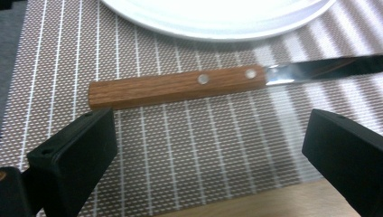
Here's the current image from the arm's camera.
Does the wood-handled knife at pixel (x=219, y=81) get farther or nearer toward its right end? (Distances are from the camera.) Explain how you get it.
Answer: Ends: right (x=382, y=61); left (x=88, y=98)
Axis, left to right (right, down, forward): (0.98, -0.14, 0.14)
Result: Farther
